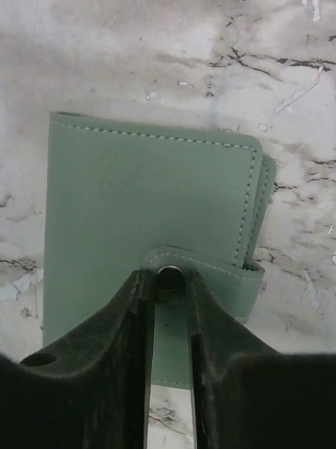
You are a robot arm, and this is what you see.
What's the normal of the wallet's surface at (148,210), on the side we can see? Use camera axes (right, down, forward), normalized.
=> x=-0.16, y=0.31, z=-0.94
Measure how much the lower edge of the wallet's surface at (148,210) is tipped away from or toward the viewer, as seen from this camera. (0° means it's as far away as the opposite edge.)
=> 16° away.
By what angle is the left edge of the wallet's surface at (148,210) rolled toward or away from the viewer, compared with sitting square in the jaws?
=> 7° away.
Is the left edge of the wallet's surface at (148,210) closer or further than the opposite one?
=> Further.
